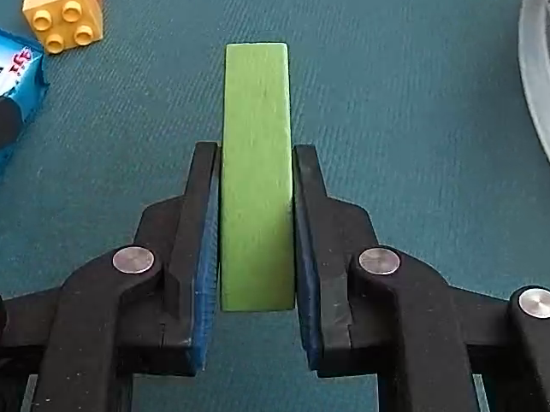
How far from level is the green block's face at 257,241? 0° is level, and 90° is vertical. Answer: 27°
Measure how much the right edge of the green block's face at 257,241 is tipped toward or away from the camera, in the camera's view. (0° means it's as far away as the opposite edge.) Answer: 1° toward the camera
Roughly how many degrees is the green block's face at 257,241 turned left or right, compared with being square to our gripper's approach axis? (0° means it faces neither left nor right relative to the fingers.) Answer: 3° left
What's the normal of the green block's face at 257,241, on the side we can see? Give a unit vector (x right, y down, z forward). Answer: x=0.01, y=-0.01, z=-1.00
